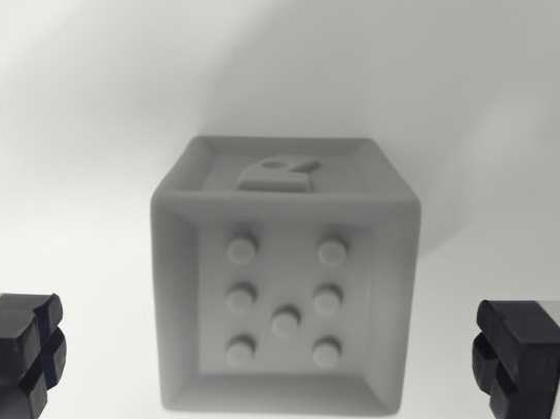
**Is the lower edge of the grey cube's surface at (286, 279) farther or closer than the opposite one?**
farther

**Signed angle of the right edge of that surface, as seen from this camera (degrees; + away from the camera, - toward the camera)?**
2

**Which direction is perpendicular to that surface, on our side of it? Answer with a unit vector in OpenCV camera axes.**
x=0.01, y=0.38, z=-0.92

